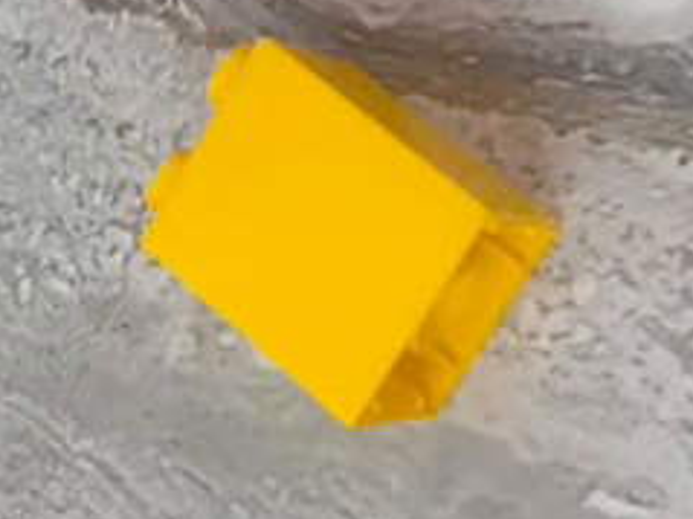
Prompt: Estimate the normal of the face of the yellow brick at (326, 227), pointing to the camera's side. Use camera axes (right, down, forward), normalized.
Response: x=-0.38, y=-0.04, z=-0.92

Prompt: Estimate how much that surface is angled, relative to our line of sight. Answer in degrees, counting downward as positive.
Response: -4

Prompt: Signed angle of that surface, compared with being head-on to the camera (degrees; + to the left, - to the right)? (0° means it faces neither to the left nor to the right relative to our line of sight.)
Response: 23

